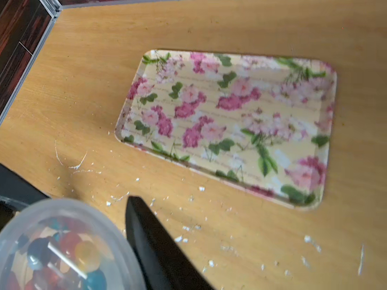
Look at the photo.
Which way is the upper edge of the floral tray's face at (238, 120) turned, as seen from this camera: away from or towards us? Away.
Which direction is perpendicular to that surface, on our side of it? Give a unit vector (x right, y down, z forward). [-0.13, -0.30, -0.94]
